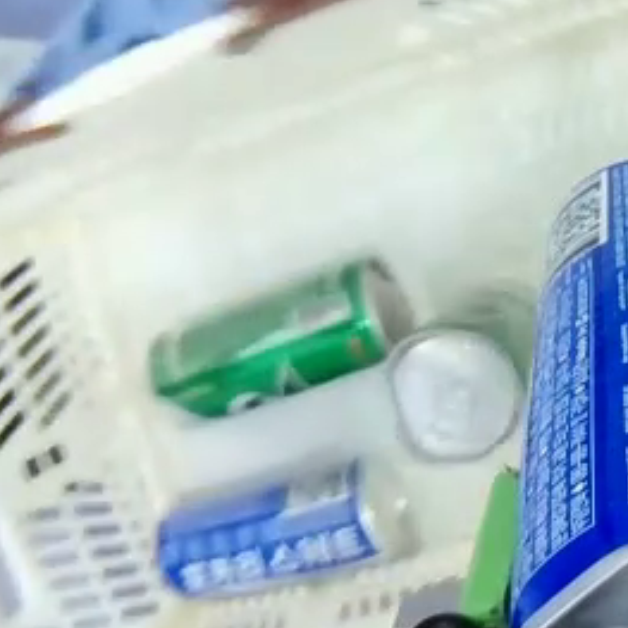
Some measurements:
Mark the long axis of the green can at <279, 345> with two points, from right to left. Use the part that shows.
<403, 299> and <154, 392>
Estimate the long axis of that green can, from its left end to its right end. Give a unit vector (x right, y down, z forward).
[0.86, -0.32, -0.40]
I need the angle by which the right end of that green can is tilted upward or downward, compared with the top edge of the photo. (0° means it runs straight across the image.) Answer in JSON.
{"direction": "up", "degrees": 21}
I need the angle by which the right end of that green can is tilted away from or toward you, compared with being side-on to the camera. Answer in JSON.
{"direction": "toward", "degrees": 27}
